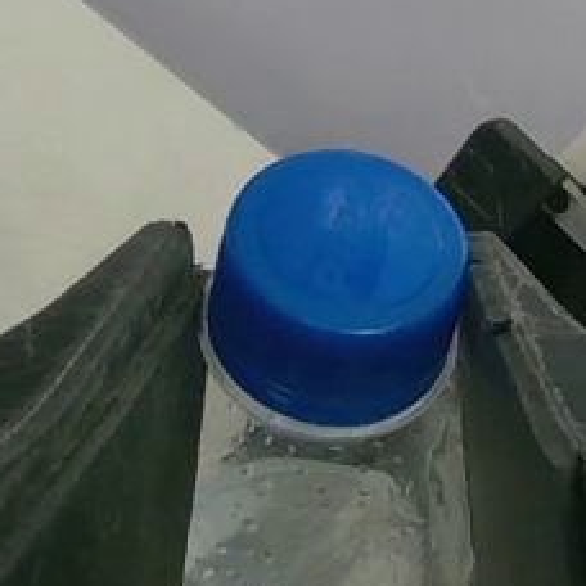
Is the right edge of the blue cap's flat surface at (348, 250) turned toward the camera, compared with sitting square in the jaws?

No

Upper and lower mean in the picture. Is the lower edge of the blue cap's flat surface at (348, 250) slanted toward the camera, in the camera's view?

Yes

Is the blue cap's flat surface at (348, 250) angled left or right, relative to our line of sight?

Right

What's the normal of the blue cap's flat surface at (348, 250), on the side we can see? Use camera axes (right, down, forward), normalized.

(0.11, -0.57, -0.81)

